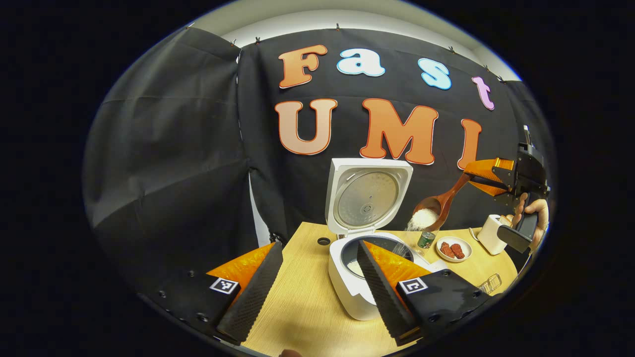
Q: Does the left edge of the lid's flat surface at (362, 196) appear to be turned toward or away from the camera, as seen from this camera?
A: toward
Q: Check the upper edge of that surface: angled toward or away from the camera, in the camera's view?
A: toward
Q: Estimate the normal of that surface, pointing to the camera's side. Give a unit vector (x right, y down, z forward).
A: [0.21, 0.40, -0.89]
